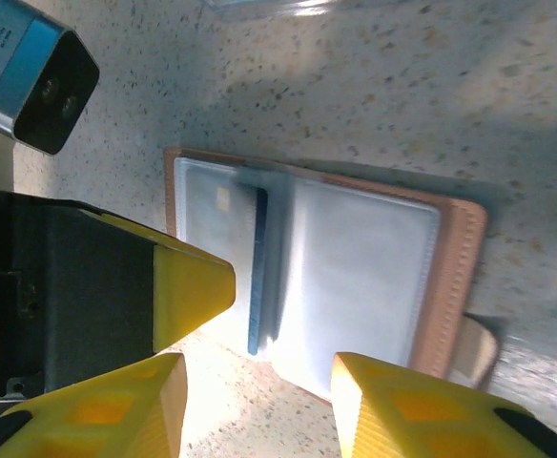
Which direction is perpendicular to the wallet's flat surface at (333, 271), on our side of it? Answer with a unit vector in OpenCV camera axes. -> [-0.58, 0.24, -0.78]
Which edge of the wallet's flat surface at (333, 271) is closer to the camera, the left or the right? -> Right.
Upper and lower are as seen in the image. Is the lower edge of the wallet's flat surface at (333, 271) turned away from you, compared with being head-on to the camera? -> Yes.
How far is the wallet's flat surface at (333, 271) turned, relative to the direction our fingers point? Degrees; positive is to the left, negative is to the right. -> 39
